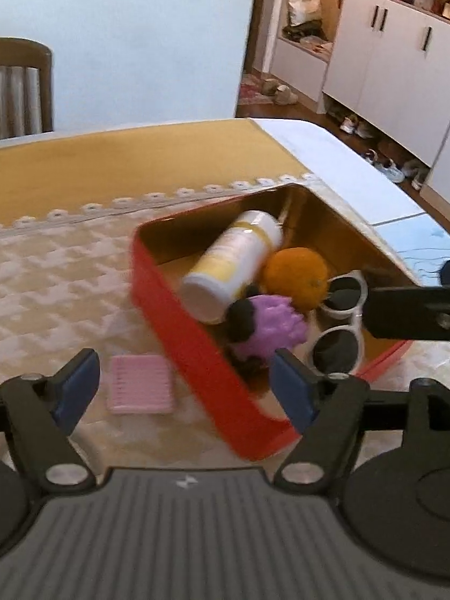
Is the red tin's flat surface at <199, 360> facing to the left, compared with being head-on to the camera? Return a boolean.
true
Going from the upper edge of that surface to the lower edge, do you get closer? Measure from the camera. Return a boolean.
false
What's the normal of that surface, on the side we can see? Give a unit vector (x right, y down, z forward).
x=-0.81, y=0.33, z=-0.49
